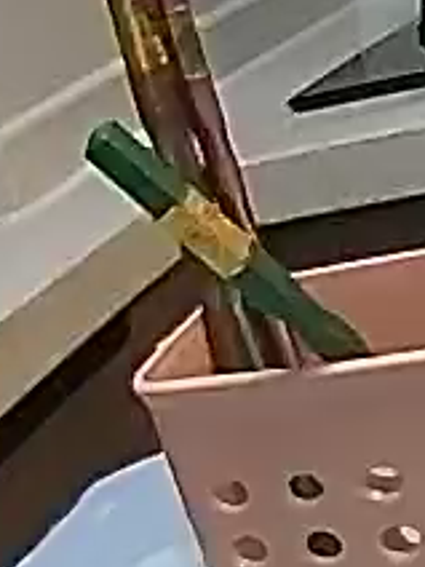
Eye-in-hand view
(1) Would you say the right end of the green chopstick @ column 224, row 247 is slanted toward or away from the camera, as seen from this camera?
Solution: Away.
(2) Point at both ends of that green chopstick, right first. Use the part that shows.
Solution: column 360, row 363 and column 90, row 131
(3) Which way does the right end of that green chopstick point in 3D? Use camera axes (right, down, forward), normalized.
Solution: [0.74, 0.61, 0.29]
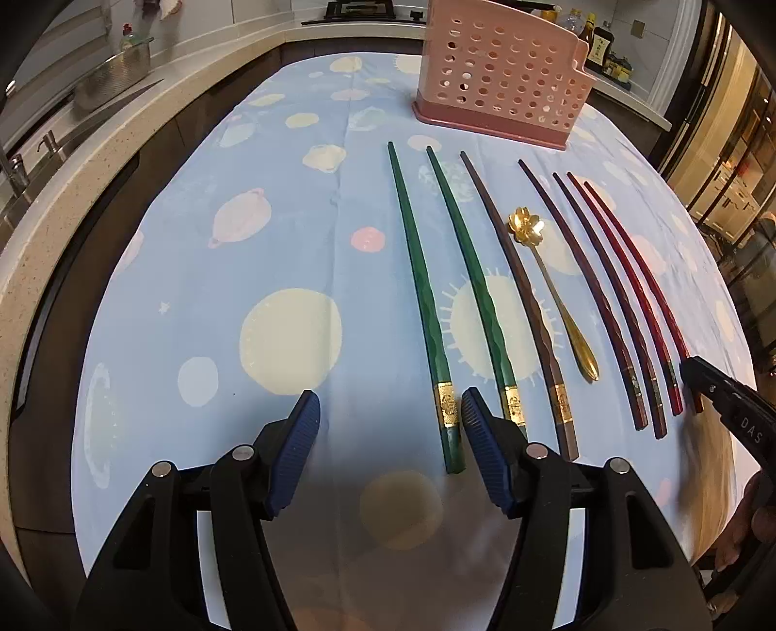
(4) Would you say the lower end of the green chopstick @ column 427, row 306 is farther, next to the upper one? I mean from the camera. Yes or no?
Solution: No.
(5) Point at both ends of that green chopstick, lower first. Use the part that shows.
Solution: column 456, row 473 and column 389, row 142
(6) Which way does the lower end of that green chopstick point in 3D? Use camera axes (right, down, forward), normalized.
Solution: [0.12, 0.88, -0.46]
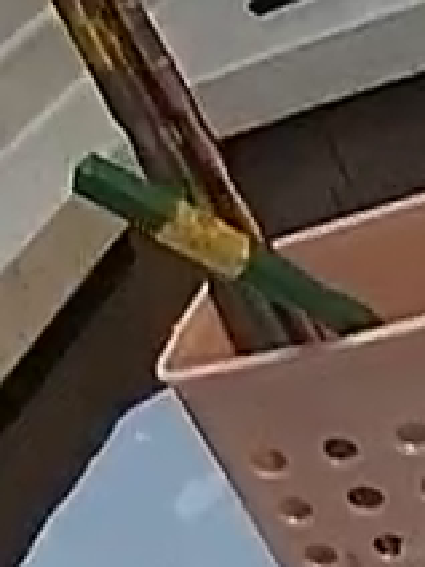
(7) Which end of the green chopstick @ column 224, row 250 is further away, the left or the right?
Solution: Right.
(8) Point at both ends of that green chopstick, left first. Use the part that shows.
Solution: column 74, row 169 and column 374, row 331
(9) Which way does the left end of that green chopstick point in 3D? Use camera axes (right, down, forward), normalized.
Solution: [-0.83, -0.44, -0.34]
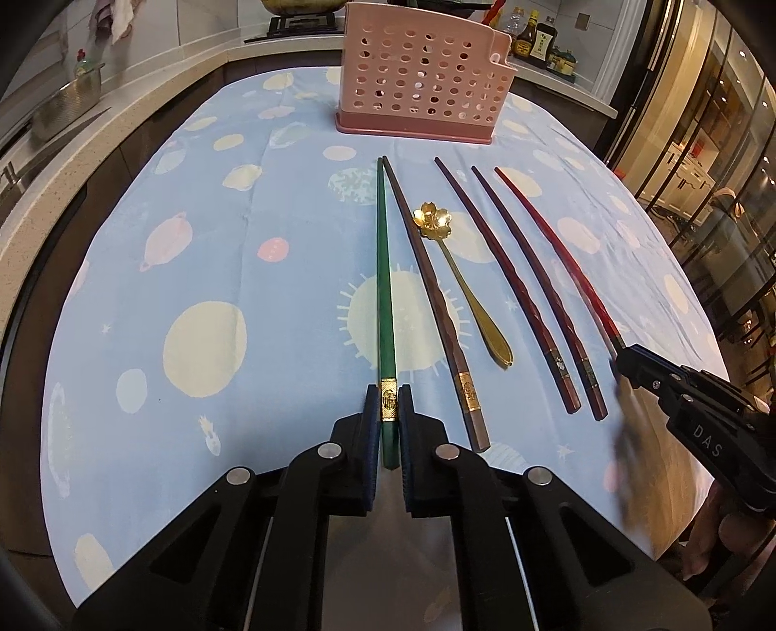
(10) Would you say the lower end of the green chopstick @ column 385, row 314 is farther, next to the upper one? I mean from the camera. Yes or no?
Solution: No.
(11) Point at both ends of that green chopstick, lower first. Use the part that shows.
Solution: column 391, row 470 and column 379, row 158
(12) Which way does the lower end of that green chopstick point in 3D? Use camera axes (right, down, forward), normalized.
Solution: [0.04, 0.84, -0.54]
